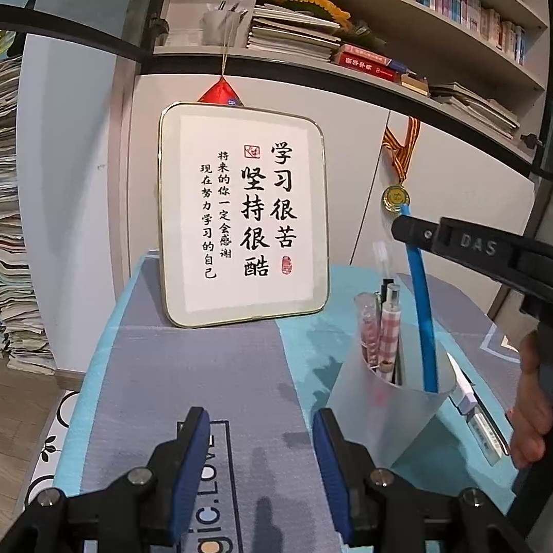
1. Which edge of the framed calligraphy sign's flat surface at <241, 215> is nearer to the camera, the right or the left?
left
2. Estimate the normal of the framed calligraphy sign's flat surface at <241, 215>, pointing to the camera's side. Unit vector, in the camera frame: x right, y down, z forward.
(0.45, 0.05, -0.89)
